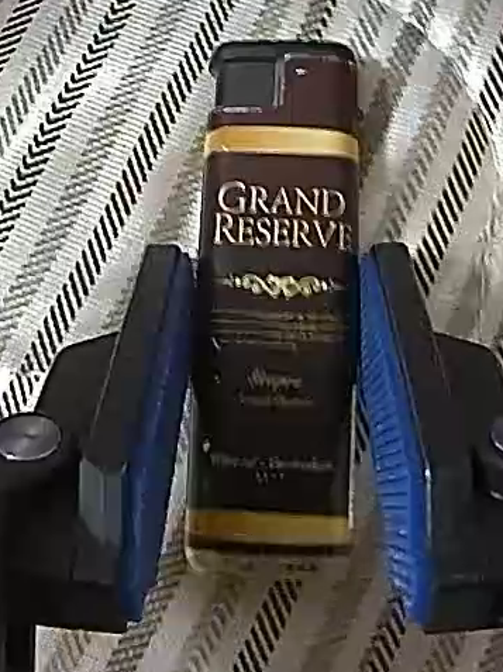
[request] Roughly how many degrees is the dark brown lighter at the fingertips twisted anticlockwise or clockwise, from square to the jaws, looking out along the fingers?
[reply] 5 deg clockwise
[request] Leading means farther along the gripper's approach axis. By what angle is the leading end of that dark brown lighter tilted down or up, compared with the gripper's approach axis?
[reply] 52 deg up
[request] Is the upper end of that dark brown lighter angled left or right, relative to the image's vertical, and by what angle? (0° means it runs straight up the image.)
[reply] 4 deg right
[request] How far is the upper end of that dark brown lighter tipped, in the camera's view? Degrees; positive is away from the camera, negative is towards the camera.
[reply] 8
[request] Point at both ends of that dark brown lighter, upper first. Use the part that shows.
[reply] (x=290, y=40) and (x=257, y=555)
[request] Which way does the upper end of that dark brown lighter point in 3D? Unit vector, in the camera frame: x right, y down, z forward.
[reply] x=0.07, y=-0.99, z=0.08
